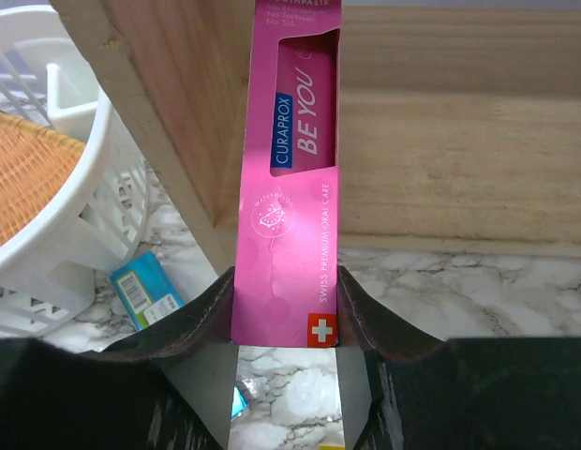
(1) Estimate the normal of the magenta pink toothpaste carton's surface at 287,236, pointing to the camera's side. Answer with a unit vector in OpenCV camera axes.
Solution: (0.07, -0.24, -0.97)
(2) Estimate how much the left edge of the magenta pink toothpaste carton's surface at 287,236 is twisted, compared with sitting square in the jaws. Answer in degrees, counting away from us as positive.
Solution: -6
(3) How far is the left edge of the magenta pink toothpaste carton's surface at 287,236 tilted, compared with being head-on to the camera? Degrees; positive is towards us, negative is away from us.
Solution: 3
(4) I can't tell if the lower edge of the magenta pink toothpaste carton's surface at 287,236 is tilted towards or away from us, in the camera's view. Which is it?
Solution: Towards us.
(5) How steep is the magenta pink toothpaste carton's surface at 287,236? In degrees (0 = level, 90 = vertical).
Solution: 16°.
